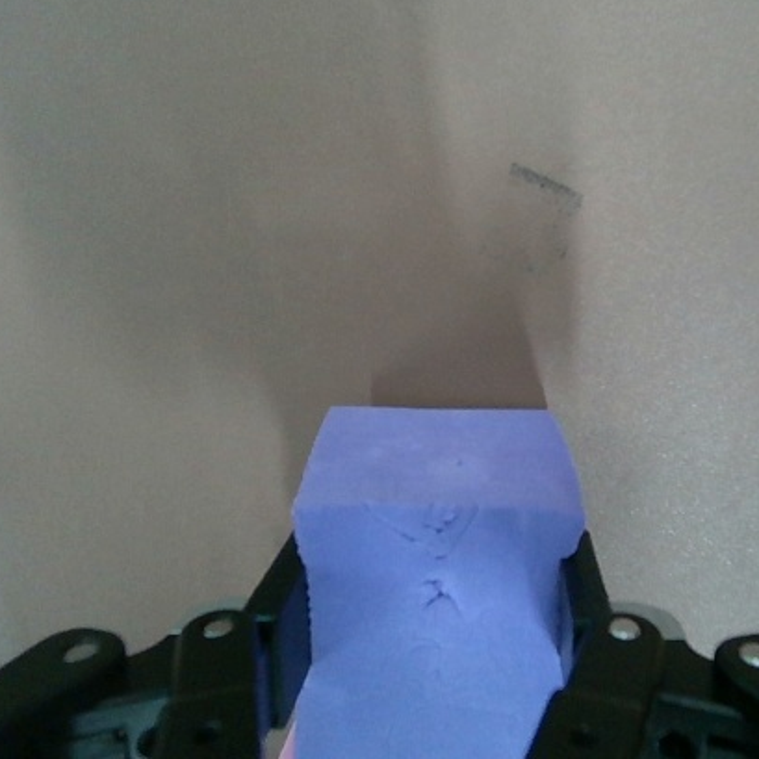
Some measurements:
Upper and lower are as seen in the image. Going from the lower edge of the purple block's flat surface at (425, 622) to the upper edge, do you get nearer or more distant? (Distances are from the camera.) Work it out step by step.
Normal (right, down, forward): [-0.09, 0.26, -0.96]
Result: Nearer.

